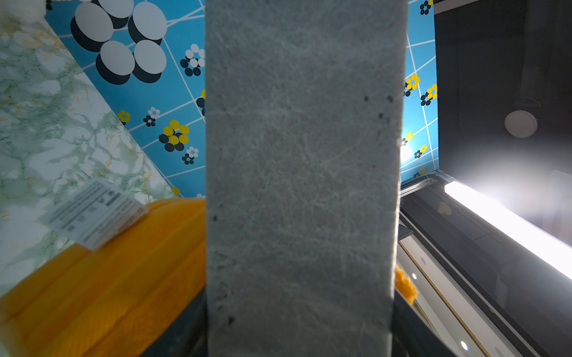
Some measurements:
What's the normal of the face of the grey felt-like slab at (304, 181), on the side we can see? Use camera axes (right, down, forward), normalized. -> [-0.07, 0.13, -0.99]
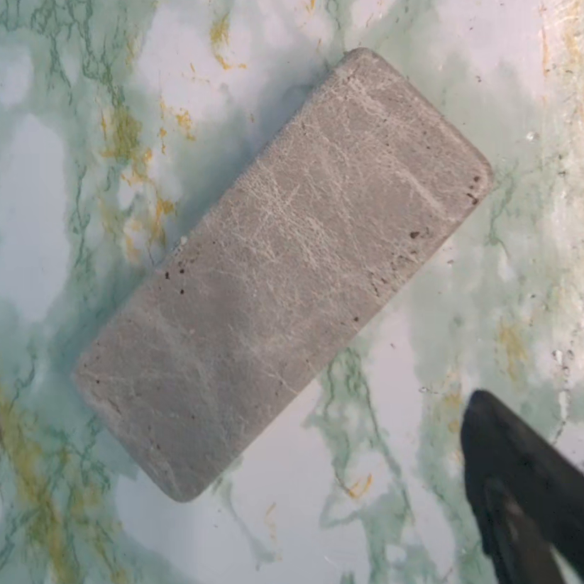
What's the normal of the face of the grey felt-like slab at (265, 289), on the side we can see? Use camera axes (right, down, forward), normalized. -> [0.00, 0.26, -0.96]
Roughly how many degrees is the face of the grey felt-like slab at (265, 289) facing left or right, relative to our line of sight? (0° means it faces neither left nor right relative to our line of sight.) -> Left by 3 degrees.
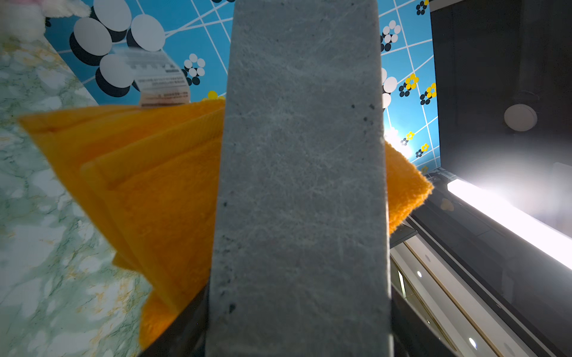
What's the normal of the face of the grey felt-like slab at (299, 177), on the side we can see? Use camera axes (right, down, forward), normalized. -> [-0.06, -0.10, -0.99]
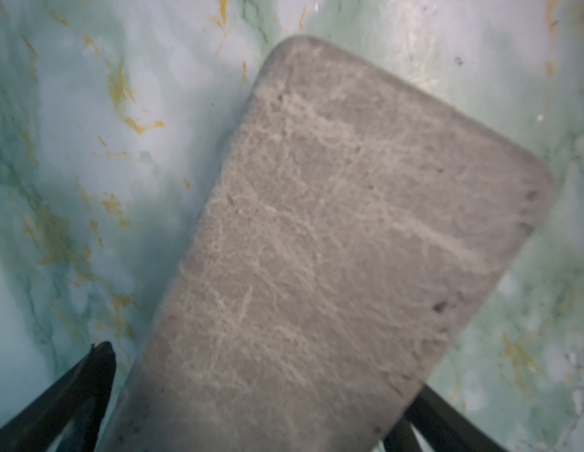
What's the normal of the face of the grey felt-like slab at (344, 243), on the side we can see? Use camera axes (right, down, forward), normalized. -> [0.11, 0.21, -0.97]
